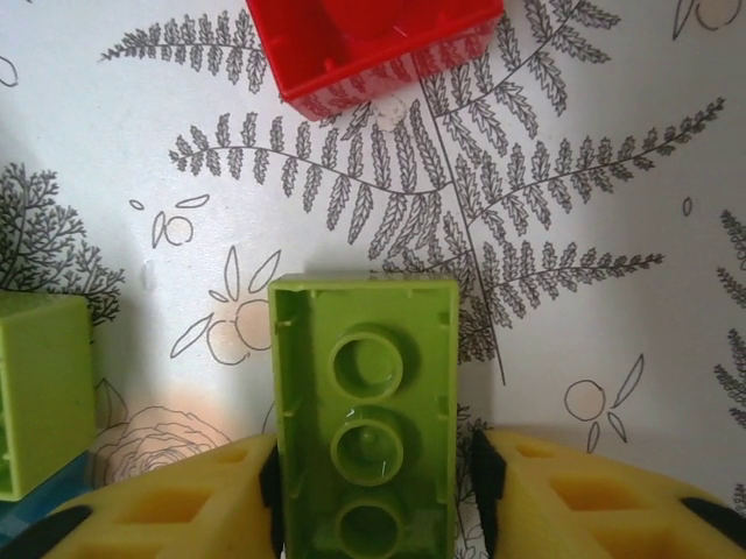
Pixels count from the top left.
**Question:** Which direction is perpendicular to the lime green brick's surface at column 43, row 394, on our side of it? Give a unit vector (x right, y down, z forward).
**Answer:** [0.99, -0.02, -0.10]

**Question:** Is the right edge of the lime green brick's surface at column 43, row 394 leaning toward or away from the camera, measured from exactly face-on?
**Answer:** Away from the camera.

